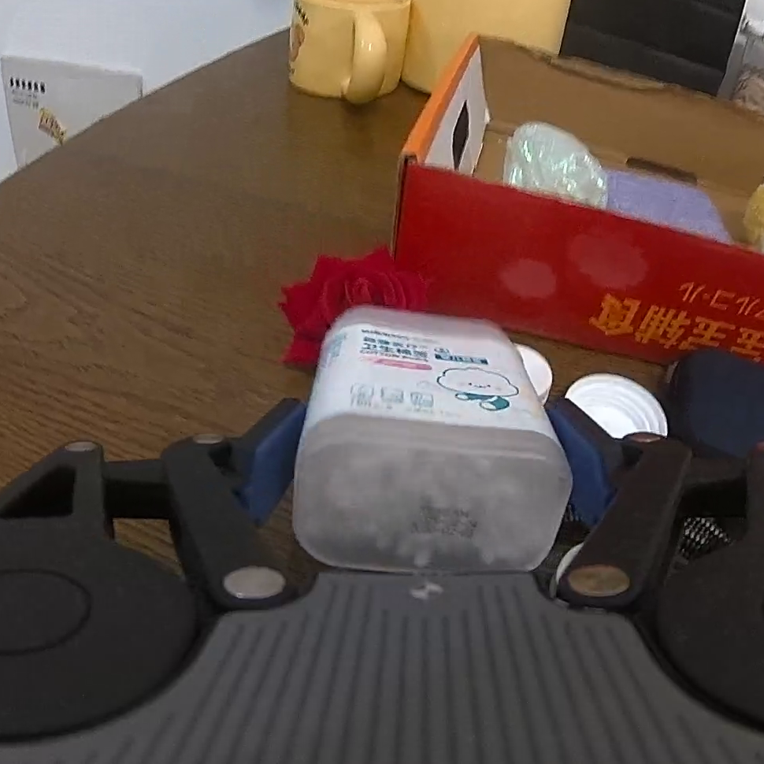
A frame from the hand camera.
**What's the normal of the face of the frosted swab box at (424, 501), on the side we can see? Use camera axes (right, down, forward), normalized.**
x=-0.01, y=0.35, z=-0.94

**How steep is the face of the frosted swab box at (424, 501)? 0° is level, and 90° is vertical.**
62°

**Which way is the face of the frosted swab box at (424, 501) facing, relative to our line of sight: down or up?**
down

